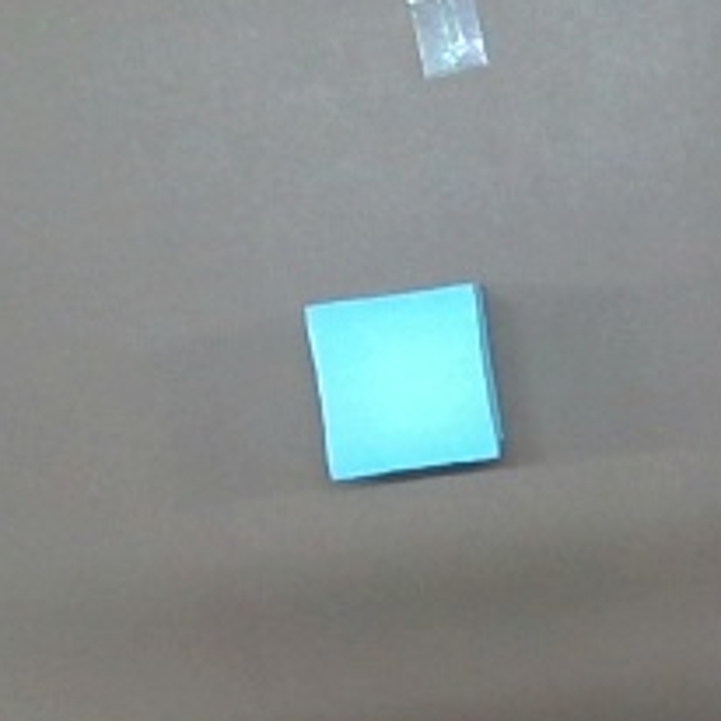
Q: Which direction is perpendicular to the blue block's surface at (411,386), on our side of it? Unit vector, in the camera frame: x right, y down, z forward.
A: (-0.19, 0.05, -0.98)
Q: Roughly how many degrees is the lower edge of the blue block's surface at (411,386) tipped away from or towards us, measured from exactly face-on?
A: away from us by 4°
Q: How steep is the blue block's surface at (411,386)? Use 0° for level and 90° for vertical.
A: 5°
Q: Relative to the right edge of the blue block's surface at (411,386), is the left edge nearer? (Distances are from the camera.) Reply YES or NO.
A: NO
